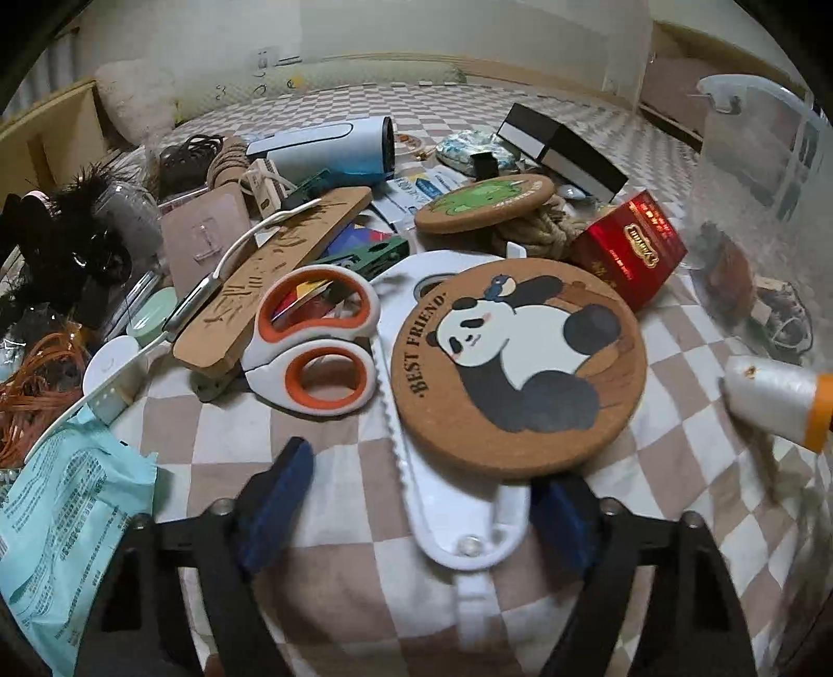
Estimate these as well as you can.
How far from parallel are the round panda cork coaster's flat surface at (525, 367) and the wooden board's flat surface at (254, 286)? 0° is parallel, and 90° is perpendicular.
10°

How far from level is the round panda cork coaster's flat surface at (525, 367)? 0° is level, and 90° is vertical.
16°

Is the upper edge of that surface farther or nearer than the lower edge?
Farther

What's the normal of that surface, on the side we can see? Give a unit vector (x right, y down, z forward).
[-0.25, -0.62, -0.74]

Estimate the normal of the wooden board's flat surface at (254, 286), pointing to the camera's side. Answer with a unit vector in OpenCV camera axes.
[-0.09, -0.65, -0.75]

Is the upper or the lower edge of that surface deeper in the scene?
The upper edge

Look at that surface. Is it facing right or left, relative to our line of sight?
Left

